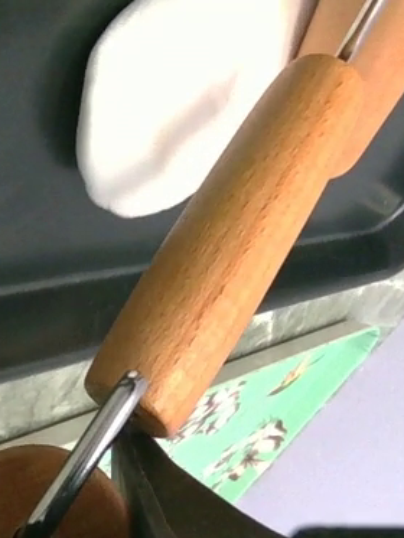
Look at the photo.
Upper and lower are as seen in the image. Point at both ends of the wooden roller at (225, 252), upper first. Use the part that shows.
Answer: (342, 61) and (124, 418)
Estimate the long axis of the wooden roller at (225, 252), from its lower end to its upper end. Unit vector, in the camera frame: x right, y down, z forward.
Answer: x=0.46, y=-0.77, z=0.45
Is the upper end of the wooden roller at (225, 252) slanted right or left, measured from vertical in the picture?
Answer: right
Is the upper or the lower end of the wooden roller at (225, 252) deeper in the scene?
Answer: the upper end
